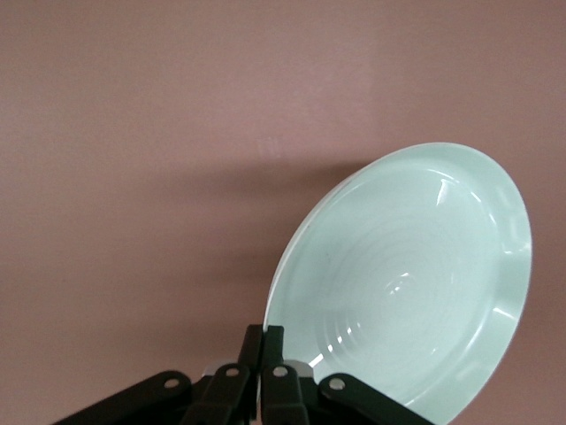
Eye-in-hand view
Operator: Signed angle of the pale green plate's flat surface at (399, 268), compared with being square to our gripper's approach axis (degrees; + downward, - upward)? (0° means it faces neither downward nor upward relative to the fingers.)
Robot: 12
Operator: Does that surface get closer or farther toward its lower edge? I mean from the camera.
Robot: Farther.
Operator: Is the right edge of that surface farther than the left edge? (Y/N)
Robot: Y
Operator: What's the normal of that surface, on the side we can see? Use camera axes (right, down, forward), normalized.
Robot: x=0.26, y=0.27, z=-0.93
